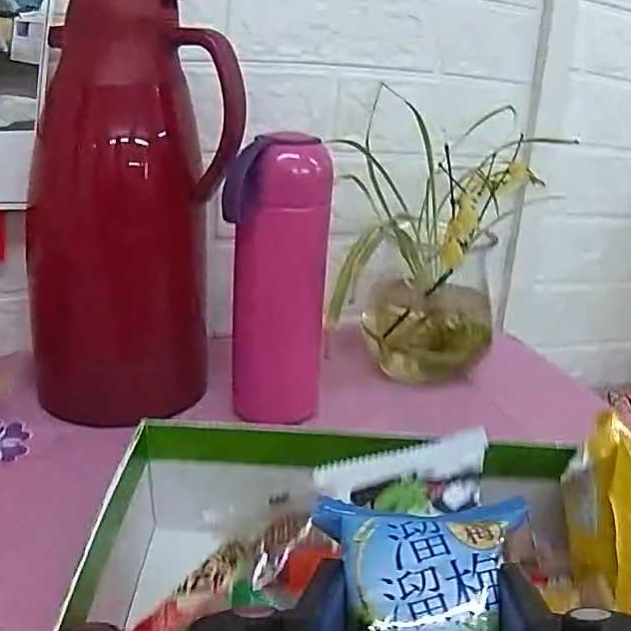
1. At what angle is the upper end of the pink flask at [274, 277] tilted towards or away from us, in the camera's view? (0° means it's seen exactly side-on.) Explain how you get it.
Ends: upper [275, 132]; lower [278, 423]
Axis, lower to upper (right, down, forward): x=0.01, y=-0.92, z=-0.39
Result: 21 degrees towards
